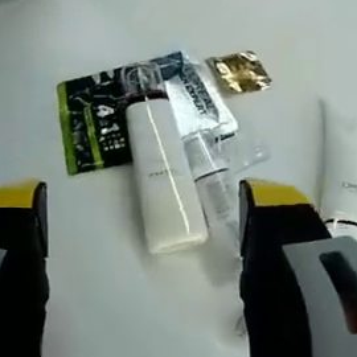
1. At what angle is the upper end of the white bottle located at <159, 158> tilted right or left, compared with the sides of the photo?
left by 13°
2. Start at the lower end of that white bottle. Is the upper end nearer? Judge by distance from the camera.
no
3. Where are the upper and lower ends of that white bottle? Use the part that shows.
<138, 64> and <181, 249>
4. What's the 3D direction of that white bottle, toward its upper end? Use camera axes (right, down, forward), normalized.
[-0.23, -0.90, 0.38]
